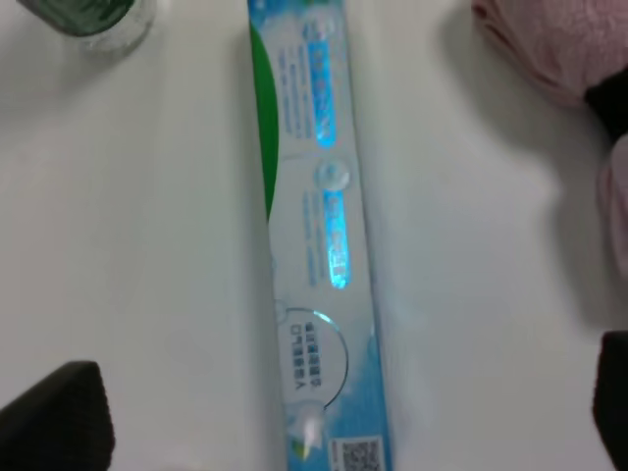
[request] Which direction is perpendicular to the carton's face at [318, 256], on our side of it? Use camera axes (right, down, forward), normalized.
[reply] [-0.09, -0.13, -0.99]
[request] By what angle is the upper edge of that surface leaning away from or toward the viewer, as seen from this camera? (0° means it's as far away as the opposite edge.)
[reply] Away by 5 degrees
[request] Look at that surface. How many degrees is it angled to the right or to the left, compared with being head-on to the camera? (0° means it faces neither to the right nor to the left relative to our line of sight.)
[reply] Left by 5 degrees
